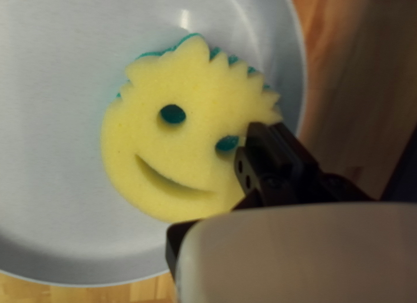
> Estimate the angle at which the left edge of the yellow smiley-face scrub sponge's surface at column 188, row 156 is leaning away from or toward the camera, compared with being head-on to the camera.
5 degrees toward the camera.
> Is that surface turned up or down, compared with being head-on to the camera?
Down.
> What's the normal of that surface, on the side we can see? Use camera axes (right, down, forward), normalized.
[0.15, 0.33, -0.93]
